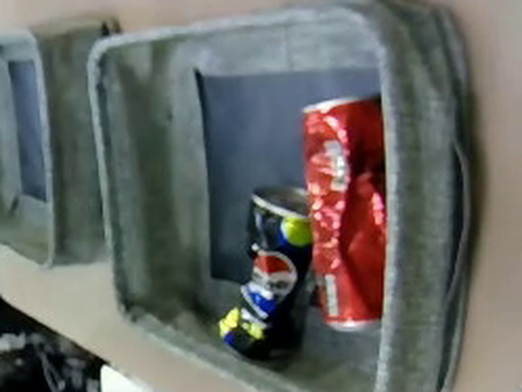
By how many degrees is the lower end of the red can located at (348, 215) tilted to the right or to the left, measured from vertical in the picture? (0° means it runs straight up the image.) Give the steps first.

Ends: lower (349, 330); upper (339, 100)
Result: 3 degrees right

